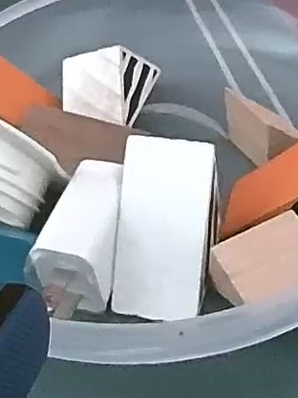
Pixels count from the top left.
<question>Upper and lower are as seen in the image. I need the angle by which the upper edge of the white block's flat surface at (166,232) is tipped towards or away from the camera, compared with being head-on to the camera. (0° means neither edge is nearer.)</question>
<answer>4° towards.</answer>
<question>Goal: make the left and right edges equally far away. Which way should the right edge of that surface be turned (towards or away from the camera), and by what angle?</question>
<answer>Turn it 8° away from the camera.</answer>
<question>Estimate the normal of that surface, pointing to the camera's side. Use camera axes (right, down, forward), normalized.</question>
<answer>[-0.17, 0.01, -0.99]</answer>
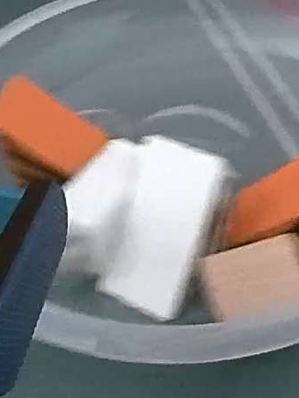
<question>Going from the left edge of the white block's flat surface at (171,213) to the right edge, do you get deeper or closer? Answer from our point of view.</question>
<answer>Closer.</answer>
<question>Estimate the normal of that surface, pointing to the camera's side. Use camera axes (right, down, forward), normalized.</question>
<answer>[-0.36, -0.04, -0.93]</answer>
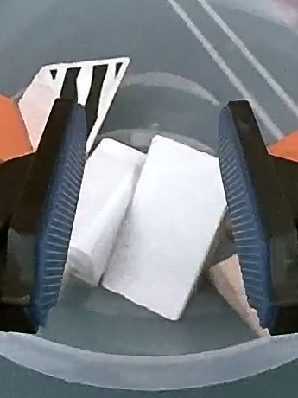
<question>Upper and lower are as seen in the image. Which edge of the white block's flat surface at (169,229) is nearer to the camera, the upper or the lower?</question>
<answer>Upper.</answer>
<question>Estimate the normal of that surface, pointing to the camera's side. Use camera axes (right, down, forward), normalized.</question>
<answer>[-0.13, 0.21, -0.97]</answer>
